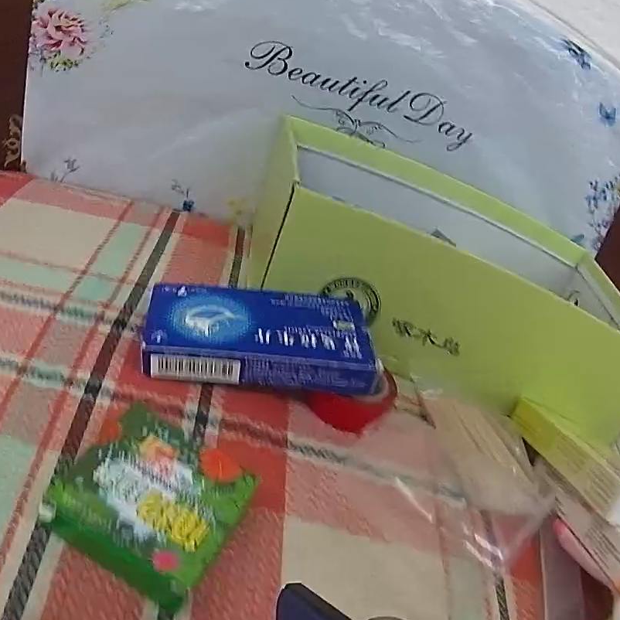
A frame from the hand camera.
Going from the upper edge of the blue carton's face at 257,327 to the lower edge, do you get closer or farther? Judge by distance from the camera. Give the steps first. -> Normal (right, down, forward): [0.16, -0.81, -0.56]
Result: Closer.
